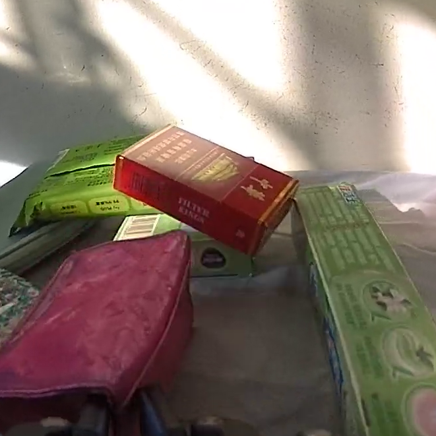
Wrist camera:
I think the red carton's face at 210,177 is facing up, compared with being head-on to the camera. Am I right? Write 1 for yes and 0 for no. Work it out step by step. Normal (right, down, forward): [0.22, -0.78, -0.58]
Result: 1
